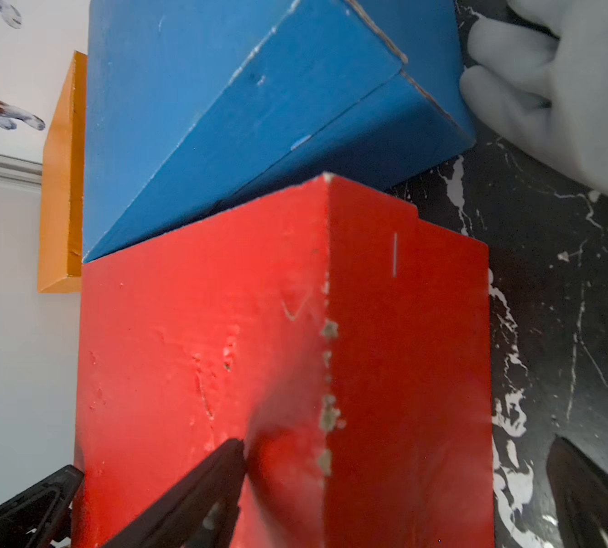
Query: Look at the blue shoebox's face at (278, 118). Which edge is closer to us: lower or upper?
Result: The upper edge
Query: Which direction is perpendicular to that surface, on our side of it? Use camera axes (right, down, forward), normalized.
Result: (0.10, 0.98, -0.19)
